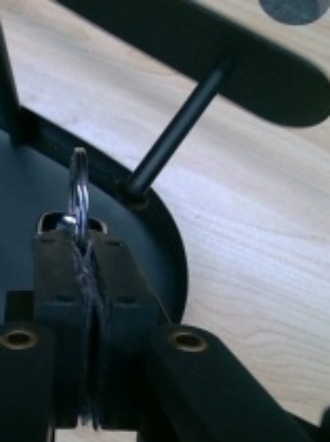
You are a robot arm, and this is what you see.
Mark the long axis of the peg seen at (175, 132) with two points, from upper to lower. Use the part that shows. (228, 61) and (128, 196)
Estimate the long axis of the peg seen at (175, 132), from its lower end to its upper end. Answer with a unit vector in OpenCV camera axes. x=0.54, y=-0.77, z=0.32
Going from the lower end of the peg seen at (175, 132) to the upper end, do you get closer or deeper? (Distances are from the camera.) deeper
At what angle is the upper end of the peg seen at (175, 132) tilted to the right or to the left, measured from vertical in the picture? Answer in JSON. {"direction": "right", "degrees": 37}
